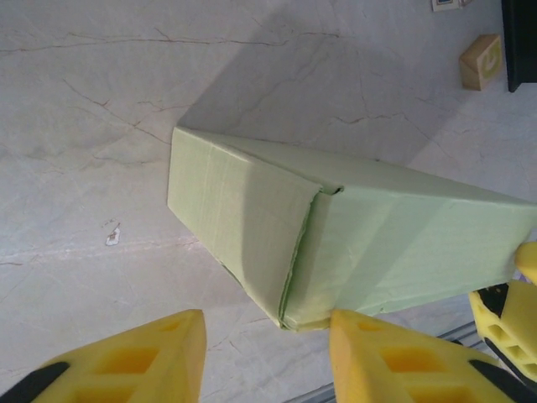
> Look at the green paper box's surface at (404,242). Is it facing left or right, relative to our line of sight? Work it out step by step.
Normal (right, down, forward): (0.54, 0.33, -0.77)
Result: right
